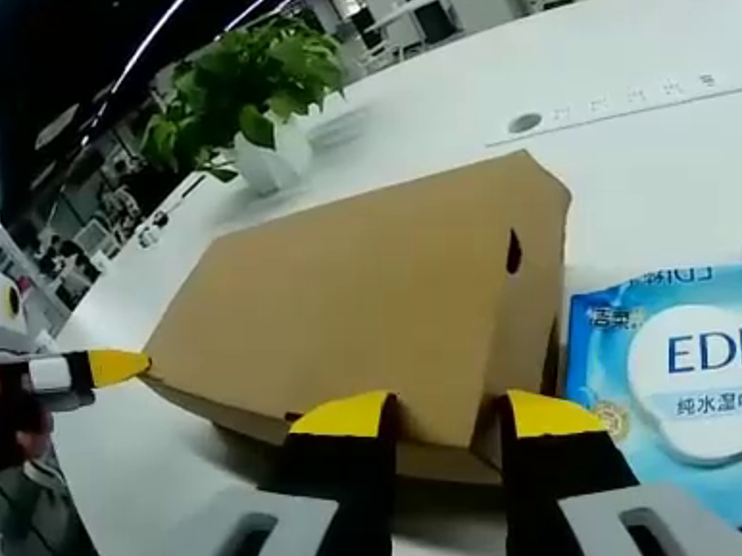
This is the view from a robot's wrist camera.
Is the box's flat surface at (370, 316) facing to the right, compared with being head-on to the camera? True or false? false
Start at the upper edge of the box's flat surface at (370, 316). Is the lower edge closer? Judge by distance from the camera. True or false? true
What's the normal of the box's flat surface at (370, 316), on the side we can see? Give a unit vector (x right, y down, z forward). x=-0.55, y=-0.59, z=-0.59
